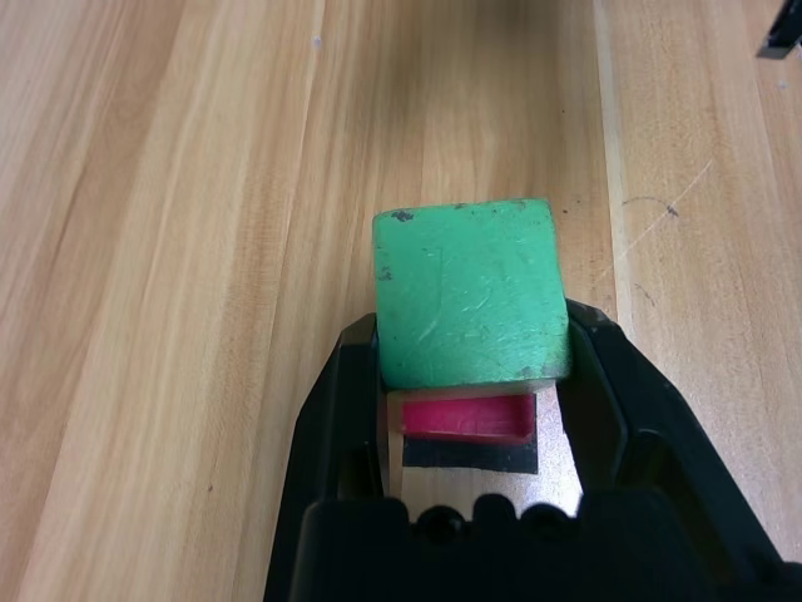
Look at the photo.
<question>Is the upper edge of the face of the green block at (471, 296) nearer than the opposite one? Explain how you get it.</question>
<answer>Normal (right, down, forward): x=-0.08, y=-0.30, z=-0.95
Result: no</answer>
